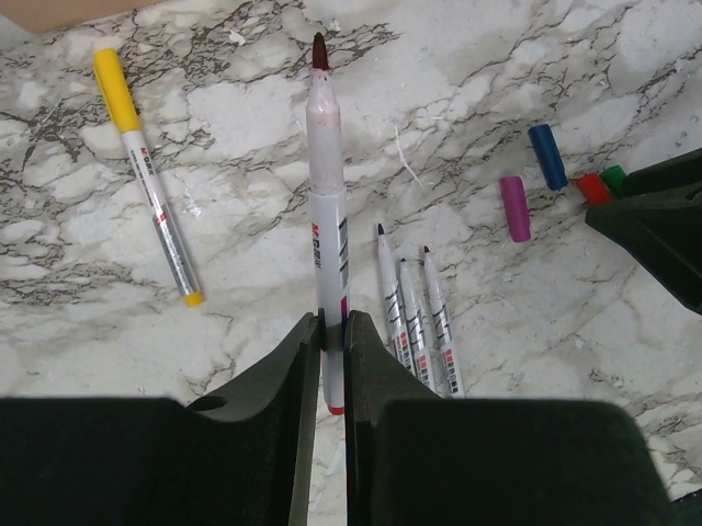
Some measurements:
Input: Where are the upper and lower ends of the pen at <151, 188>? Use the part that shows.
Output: <99, 51> and <195, 305>
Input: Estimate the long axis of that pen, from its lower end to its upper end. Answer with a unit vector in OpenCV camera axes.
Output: x=-0.28, y=-0.94, z=-0.18
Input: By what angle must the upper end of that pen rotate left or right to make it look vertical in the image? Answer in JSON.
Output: {"turn": "right", "degrees": 21}
